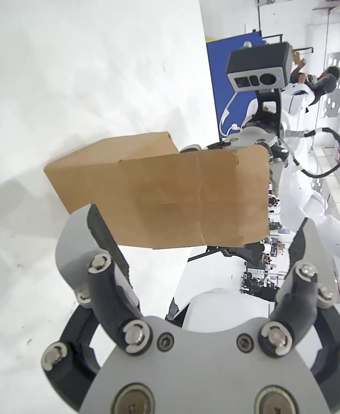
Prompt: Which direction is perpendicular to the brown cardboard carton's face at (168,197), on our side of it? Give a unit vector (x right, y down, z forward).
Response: [-0.33, 0.50, -0.80]

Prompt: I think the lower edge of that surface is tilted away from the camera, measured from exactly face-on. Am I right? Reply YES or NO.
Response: YES

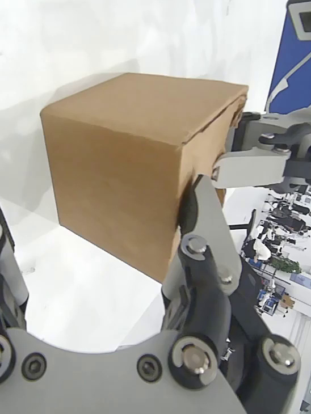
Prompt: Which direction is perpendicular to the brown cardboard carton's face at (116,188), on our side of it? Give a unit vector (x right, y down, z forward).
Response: [-0.48, 0.50, -0.72]

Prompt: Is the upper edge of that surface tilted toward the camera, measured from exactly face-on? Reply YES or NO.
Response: YES

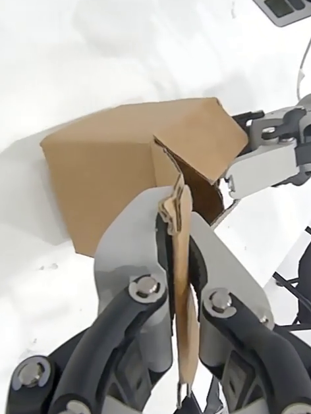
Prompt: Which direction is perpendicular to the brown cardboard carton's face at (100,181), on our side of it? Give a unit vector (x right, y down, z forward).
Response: [-0.60, 0.39, -0.70]

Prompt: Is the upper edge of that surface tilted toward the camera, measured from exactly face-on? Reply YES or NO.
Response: YES

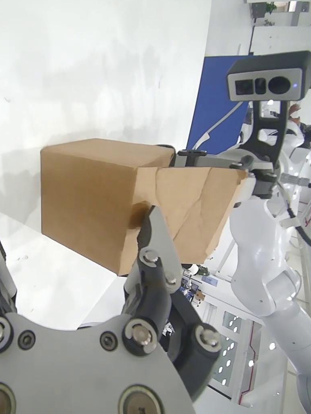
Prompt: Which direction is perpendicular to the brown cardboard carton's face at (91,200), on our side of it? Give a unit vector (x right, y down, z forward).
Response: [-0.32, 0.27, -0.91]

